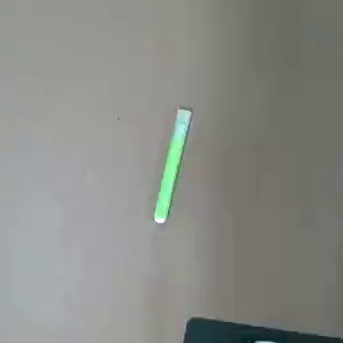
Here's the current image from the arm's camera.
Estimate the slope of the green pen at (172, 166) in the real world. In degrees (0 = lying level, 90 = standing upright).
1°
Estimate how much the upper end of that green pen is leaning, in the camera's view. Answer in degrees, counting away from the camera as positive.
-2
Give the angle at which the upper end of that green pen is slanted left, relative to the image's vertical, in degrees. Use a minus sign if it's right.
-13
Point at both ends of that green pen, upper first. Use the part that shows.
(186, 108) and (159, 222)
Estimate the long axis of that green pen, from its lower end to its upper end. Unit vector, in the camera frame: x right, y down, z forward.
(0.23, -0.97, -0.05)
